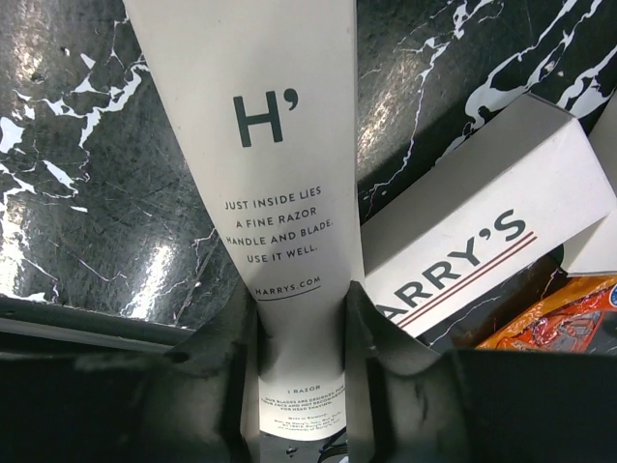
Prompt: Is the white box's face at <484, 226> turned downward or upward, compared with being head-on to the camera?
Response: downward

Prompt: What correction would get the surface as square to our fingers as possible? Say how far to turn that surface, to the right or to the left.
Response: turn it to the left by 7 degrees

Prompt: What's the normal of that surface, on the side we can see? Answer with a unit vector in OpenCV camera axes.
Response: (0.11, 0.56, -0.82)

